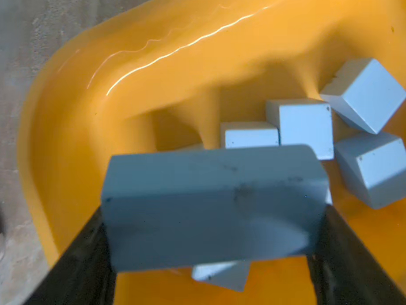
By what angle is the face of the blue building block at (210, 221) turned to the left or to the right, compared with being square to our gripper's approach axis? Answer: right by 5 deg
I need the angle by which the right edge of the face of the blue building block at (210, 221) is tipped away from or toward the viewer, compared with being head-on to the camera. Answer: away by 6 deg
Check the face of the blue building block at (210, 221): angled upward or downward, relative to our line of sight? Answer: down
